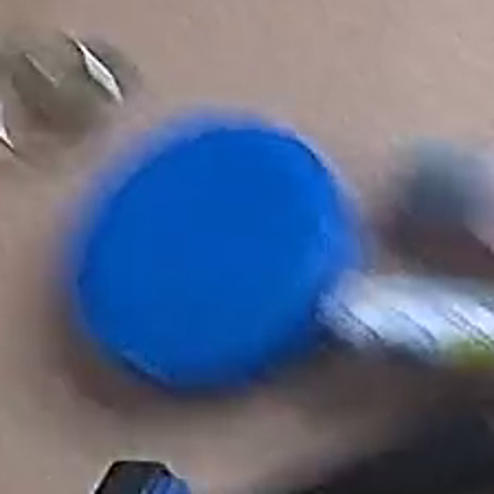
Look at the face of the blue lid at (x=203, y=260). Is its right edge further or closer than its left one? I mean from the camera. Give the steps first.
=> Normal (right, down, forward): [-0.31, -0.44, -0.84]
Result: closer
